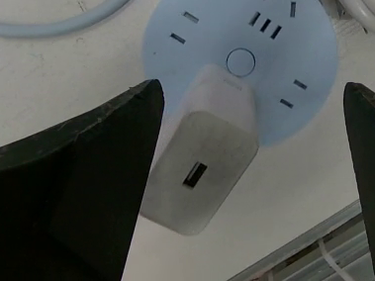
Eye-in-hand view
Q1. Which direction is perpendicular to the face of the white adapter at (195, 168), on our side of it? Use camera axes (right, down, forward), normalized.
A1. (-0.09, 0.47, -0.88)

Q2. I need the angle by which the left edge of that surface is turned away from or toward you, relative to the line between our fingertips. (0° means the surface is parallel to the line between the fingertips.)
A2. 6 degrees toward

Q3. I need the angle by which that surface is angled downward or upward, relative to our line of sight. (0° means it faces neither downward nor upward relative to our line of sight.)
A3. 32 degrees down

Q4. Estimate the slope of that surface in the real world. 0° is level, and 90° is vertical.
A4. 2 degrees

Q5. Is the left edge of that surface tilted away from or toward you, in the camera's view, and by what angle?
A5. 5 degrees away

